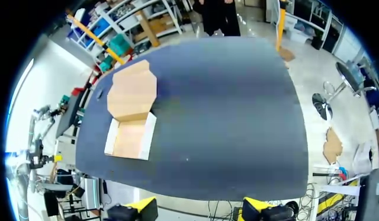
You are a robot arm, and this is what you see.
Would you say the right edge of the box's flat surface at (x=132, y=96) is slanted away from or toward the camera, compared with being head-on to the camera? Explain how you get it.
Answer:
Normal (right, down, forward): x=-0.34, y=0.01, z=-0.94
Result: toward
